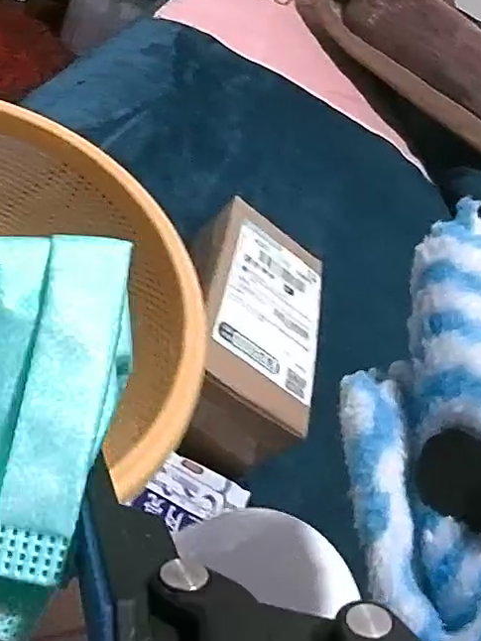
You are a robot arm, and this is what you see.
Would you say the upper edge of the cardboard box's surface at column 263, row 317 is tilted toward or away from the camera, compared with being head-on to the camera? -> away from the camera
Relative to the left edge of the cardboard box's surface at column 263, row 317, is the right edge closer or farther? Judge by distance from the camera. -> farther
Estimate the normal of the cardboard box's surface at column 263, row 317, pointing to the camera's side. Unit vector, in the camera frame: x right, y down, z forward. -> x=0.61, y=-0.54, z=-0.58
